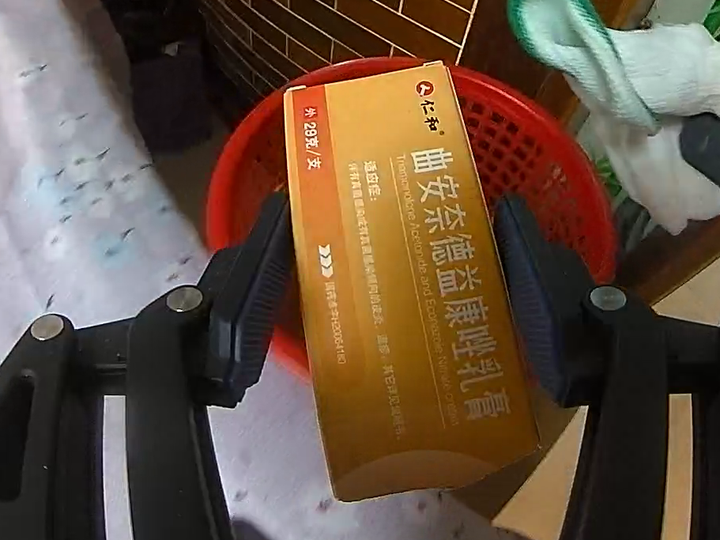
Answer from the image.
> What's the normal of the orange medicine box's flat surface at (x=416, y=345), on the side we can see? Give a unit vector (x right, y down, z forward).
(-0.04, -0.16, -0.99)
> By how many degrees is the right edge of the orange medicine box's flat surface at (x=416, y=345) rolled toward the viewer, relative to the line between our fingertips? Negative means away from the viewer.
-1
